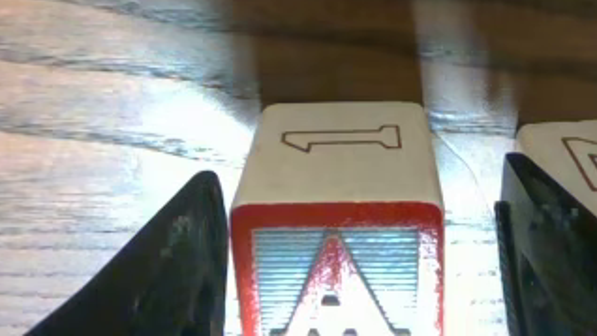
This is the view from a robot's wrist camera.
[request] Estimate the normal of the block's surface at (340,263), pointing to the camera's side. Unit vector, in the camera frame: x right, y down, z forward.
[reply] (-0.10, 0.44, -0.89)
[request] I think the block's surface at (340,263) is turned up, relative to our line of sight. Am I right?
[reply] no
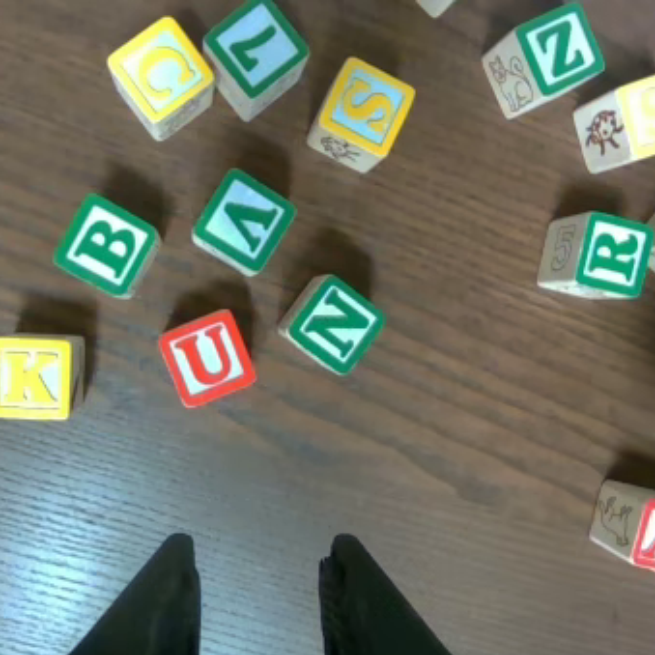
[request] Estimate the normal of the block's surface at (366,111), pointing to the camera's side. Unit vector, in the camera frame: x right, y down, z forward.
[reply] (0.22, 0.04, -0.97)
